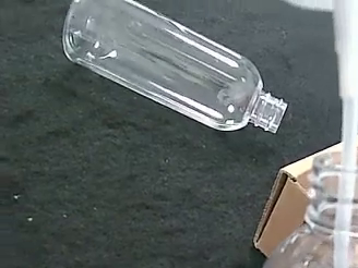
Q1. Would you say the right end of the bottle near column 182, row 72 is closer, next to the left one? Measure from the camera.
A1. yes

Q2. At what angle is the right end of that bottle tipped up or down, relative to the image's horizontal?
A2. 25 deg down

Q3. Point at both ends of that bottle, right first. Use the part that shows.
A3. column 281, row 118 and column 65, row 19

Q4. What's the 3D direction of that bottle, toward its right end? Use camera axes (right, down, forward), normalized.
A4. x=0.92, y=0.38, z=-0.11

